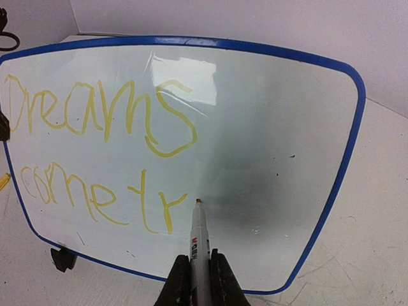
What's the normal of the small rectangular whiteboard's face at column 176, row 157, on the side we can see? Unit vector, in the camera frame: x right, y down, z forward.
x=-0.12, y=0.36, z=-0.92
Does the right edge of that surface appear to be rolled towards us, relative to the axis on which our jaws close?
Yep
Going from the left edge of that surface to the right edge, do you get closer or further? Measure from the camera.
Closer
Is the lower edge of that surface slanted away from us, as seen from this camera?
Yep
